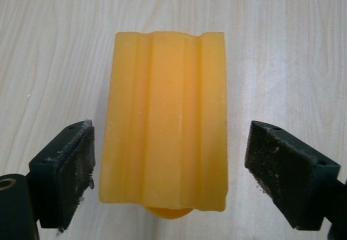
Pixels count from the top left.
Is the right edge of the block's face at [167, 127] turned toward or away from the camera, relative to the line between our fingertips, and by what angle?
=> Toward the camera by 4 deg
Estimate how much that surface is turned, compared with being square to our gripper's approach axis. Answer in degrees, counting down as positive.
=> -31
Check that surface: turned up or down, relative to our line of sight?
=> Up
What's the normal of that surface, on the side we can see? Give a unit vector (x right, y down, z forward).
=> [0.03, -0.23, -0.97]
